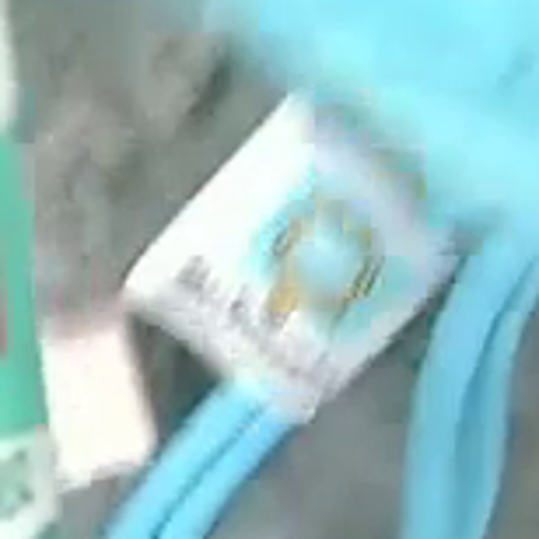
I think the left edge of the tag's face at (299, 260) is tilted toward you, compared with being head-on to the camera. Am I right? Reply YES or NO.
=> YES
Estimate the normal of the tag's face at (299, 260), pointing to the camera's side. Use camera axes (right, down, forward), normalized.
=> (0.17, 0.26, -0.95)
